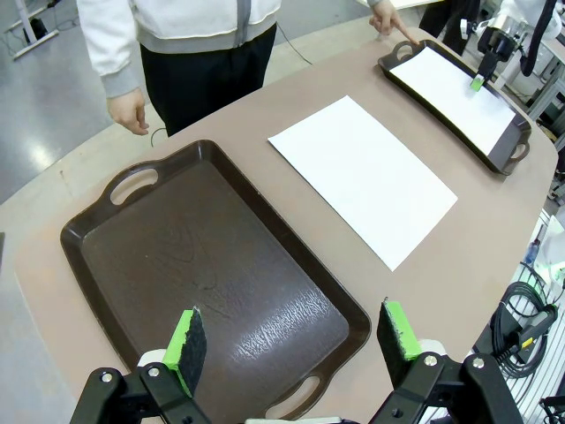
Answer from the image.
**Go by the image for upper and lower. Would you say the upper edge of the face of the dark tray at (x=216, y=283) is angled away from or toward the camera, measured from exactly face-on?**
away

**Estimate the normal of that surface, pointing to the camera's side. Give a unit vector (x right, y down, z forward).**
(0.11, -0.44, -0.89)

